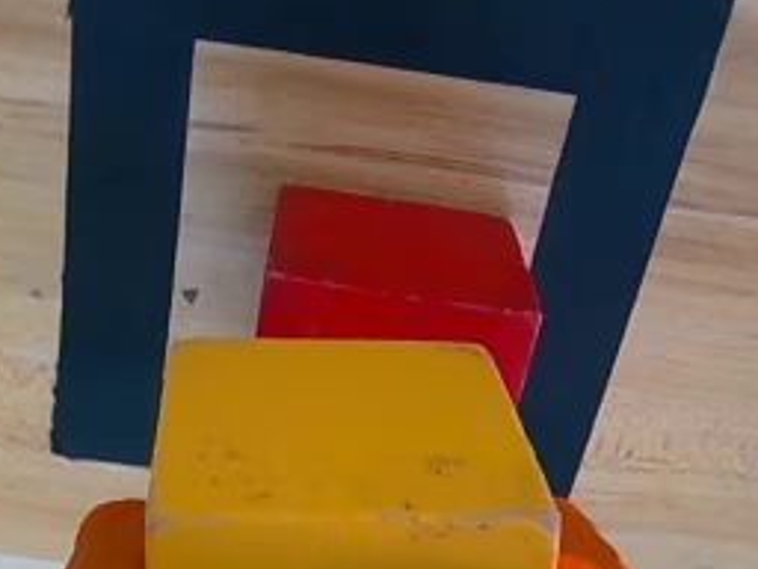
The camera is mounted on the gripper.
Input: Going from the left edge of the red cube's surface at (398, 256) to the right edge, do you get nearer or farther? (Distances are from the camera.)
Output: farther
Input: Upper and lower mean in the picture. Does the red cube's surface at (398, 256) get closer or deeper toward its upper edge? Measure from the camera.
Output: deeper
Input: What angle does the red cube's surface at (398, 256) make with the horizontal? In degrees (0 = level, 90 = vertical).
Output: 90°
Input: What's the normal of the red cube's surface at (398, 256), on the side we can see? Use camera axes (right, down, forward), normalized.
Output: [0.16, -0.91, -0.39]
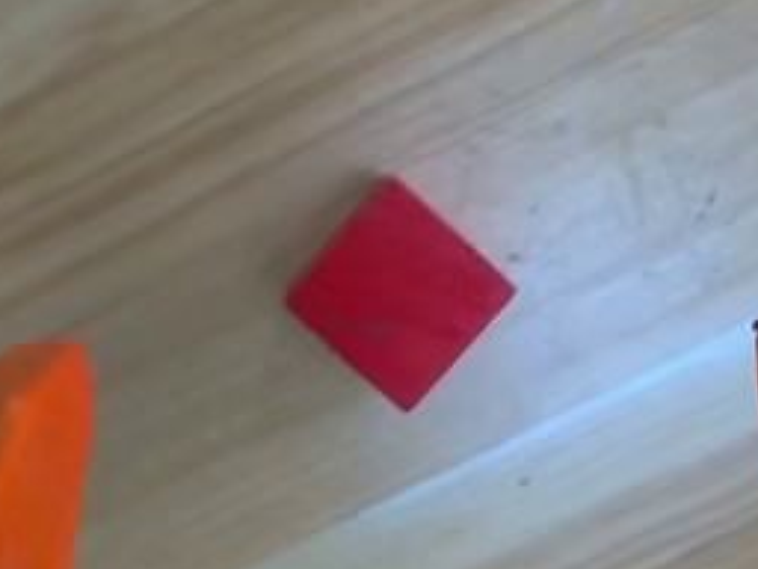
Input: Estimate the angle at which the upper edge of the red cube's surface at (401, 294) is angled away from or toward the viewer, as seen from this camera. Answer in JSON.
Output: {"direction": "toward", "degrees": 6}
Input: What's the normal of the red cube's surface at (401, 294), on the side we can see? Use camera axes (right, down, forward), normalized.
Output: [0.04, 0.10, -0.99]
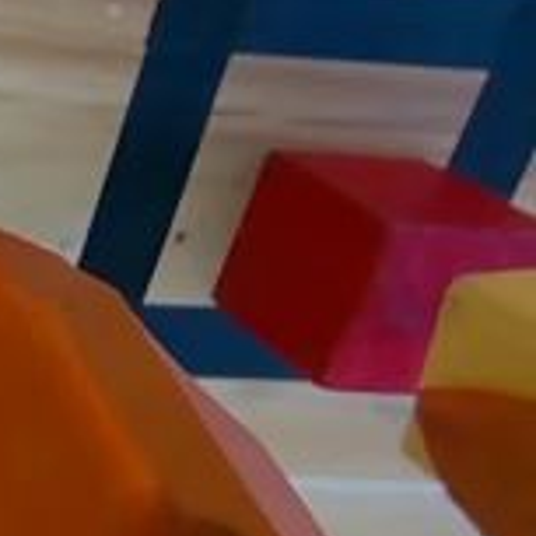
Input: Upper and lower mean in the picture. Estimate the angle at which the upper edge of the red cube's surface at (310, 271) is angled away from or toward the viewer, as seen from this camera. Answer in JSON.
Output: {"direction": "away", "degrees": 4}
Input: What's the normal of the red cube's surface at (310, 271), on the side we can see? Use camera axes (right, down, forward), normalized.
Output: [-0.78, -0.04, -0.62]
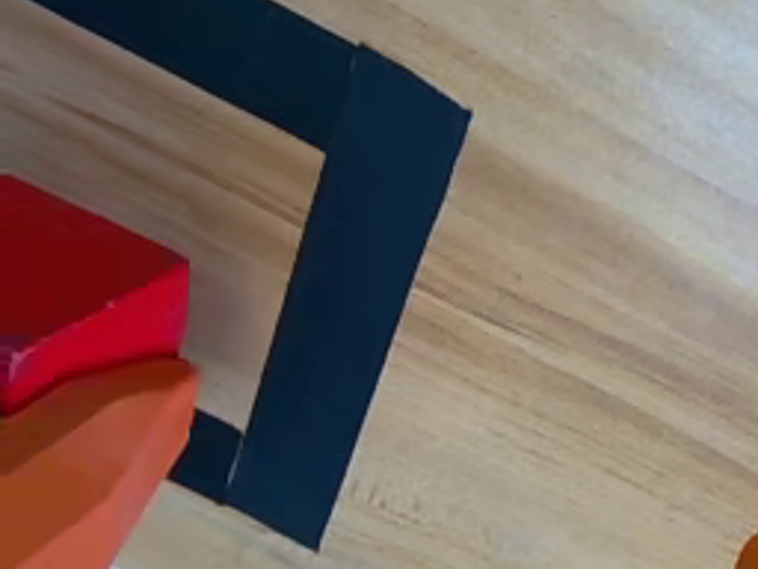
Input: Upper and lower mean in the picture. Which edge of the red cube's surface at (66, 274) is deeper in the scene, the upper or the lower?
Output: upper
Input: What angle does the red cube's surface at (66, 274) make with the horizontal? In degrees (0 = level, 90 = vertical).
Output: 86°
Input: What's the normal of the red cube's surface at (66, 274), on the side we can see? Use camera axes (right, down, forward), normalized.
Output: [0.17, -0.83, -0.54]
